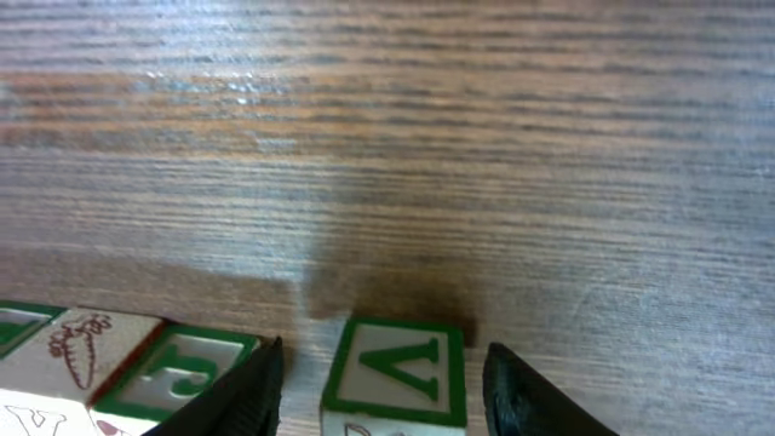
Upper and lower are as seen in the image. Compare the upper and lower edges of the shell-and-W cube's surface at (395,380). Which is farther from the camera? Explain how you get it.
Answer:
Normal (right, down, forward): x=0.02, y=-0.87, z=-0.48
Result: the upper edge
